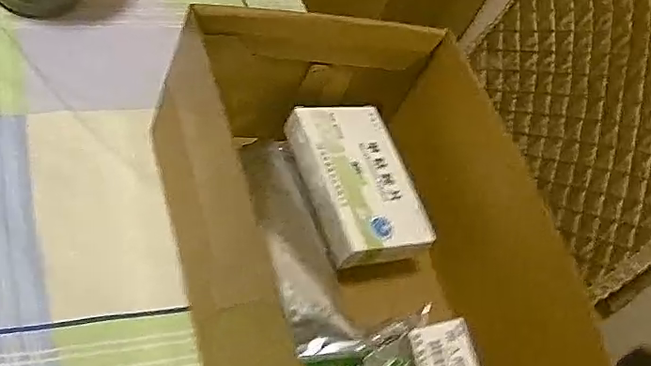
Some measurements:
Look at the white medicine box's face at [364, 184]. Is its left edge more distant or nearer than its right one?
Nearer.
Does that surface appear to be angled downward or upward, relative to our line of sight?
Up.
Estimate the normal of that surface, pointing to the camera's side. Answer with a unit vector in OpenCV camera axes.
[0.39, -0.55, -0.74]
